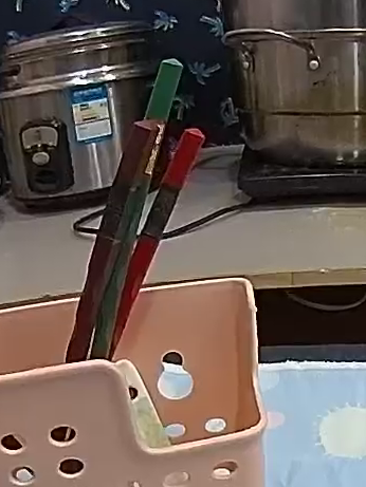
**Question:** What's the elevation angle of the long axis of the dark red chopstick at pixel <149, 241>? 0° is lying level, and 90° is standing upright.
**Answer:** 62 degrees

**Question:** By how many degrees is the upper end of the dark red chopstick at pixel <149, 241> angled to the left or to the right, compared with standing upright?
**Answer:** 28 degrees right

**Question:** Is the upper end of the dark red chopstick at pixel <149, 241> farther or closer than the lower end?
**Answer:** closer

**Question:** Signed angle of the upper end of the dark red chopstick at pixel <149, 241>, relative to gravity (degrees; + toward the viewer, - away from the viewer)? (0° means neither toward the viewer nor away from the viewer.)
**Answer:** -3

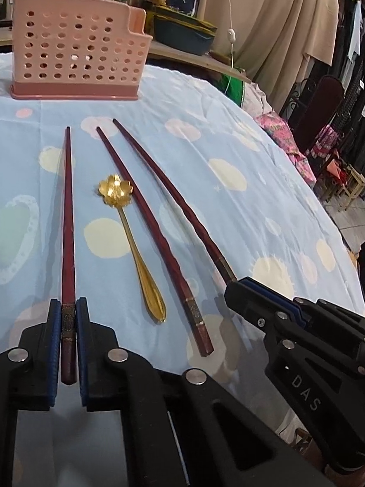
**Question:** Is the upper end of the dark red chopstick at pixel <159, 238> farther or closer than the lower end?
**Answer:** farther

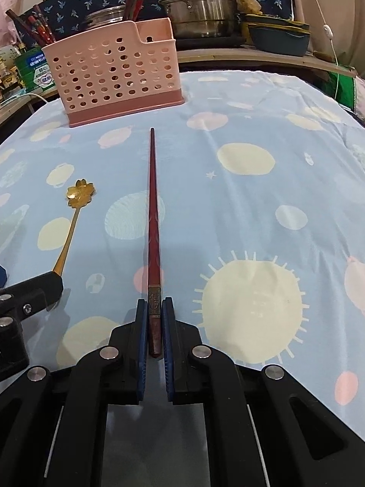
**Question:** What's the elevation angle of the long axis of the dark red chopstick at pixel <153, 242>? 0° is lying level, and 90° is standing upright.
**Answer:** 3 degrees

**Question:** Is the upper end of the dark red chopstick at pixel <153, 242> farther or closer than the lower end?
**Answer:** farther

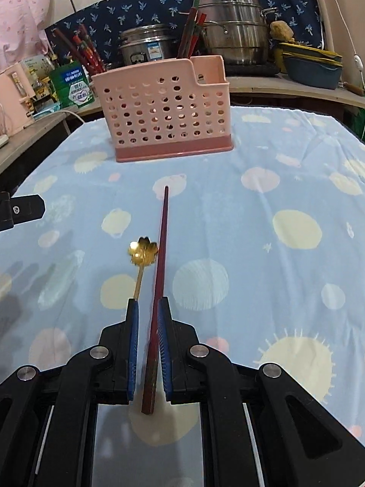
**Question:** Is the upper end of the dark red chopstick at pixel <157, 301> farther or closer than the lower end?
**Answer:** farther

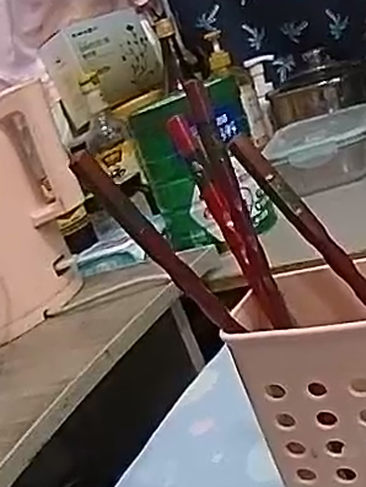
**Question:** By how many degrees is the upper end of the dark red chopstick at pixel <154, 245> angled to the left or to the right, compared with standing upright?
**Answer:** 19 degrees left

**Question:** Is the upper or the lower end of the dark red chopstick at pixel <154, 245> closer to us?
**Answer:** upper

